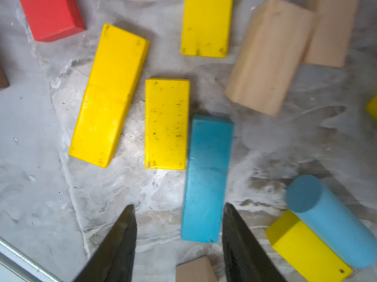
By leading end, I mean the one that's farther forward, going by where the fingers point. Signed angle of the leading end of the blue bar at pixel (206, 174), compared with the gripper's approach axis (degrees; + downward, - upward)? -73
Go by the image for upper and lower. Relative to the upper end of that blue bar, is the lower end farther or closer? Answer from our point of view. Farther.
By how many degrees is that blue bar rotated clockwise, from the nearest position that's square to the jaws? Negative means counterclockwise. 4
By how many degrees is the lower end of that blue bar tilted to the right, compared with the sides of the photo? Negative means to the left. -5
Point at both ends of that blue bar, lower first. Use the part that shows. (200, 244) and (212, 115)
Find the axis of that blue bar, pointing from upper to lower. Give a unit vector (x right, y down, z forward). x=-0.08, y=0.94, z=0.34
